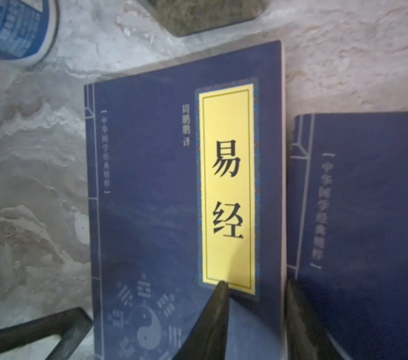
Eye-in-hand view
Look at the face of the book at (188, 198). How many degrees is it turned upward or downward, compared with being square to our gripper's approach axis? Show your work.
Normal (right, down, forward): [-0.60, 0.03, -0.80]
Fingers: [0.25, -0.45, 0.86]
Result: 25 deg upward.

